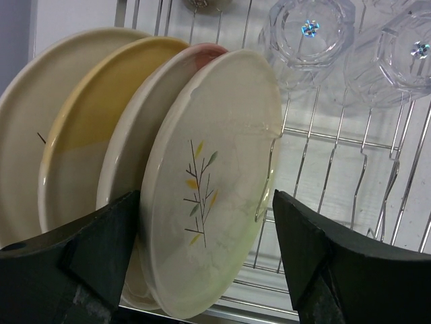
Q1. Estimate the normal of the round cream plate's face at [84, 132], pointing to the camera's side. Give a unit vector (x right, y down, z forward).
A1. [0.83, 0.16, -0.53]

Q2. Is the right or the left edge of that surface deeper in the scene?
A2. right

